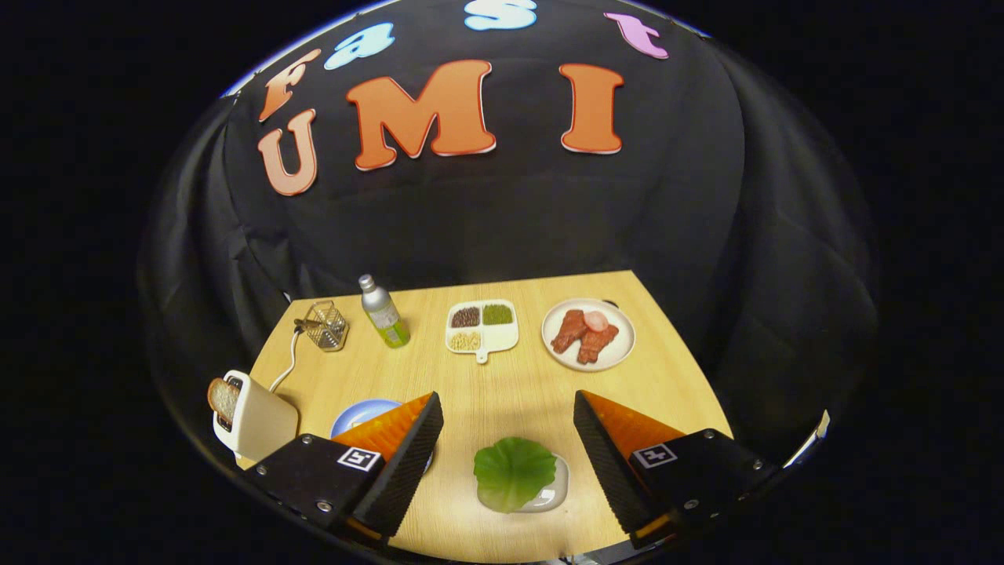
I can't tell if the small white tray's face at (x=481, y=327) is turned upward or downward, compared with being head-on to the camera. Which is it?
Up.
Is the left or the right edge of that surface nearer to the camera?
Right.
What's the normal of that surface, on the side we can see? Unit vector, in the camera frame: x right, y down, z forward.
[-0.11, -0.79, -0.60]
